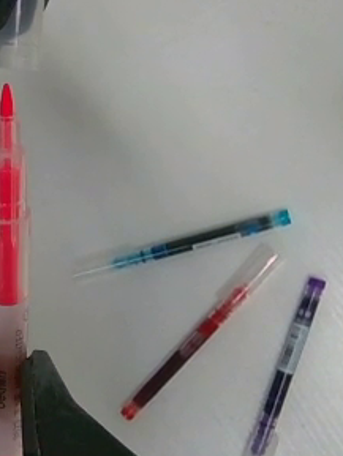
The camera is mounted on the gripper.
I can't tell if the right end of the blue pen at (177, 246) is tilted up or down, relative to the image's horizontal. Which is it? Up
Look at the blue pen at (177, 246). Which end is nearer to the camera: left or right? The right end
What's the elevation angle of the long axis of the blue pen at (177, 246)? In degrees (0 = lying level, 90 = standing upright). 3°
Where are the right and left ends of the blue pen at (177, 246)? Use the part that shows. (290, 217) and (72, 272)
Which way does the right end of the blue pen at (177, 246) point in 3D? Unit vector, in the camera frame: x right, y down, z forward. [0.94, -0.25, -0.22]
